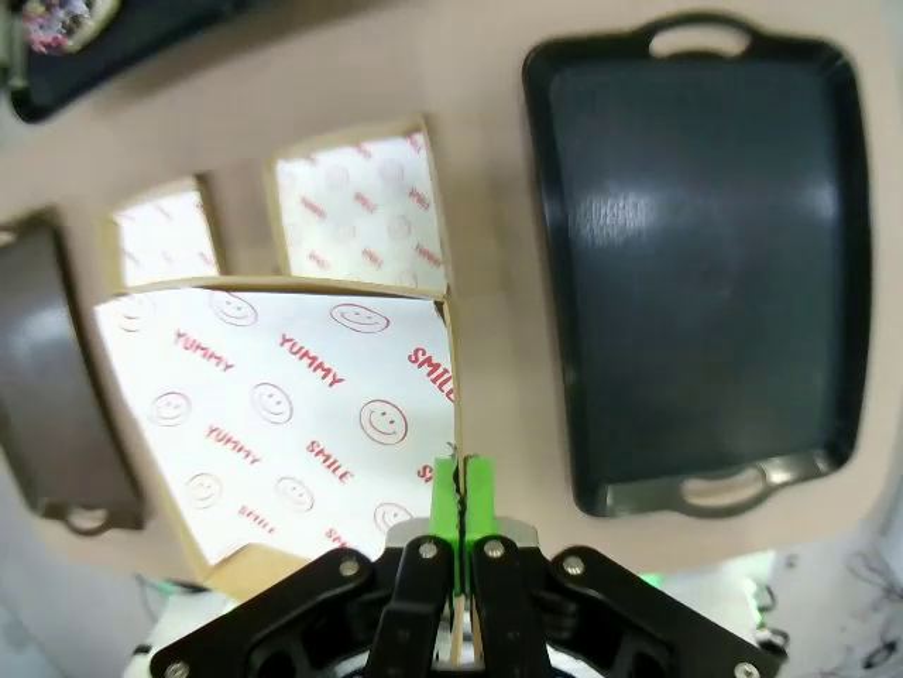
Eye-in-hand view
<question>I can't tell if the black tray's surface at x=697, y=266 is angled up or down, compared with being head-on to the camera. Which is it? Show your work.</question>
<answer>Normal (right, down, forward): x=-0.11, y=0.29, z=-0.95
Result: down</answer>
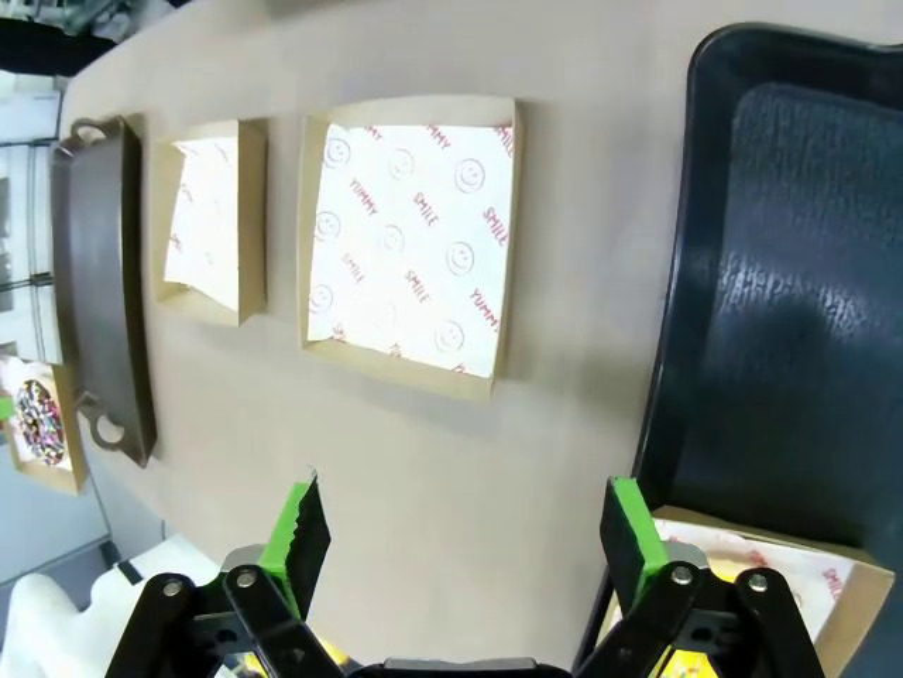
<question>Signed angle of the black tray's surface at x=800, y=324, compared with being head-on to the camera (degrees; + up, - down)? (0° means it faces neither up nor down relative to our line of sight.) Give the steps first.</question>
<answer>Normal (right, down, forward): x=-0.50, y=0.19, z=-0.85
Result: -9</answer>
